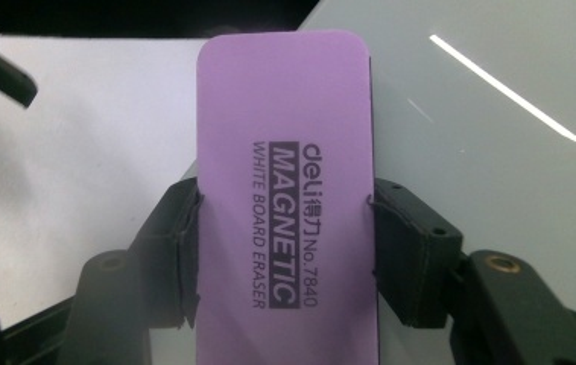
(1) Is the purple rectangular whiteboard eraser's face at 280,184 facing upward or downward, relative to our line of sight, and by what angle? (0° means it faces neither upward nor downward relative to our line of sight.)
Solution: 2 degrees down.
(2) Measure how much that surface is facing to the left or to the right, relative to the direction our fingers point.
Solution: 6 degrees left.
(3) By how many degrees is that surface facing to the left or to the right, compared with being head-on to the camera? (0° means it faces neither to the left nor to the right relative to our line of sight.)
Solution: 0 degrees.
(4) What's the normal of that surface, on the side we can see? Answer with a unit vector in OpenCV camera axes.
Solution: (0.01, 0.03, -1.00)
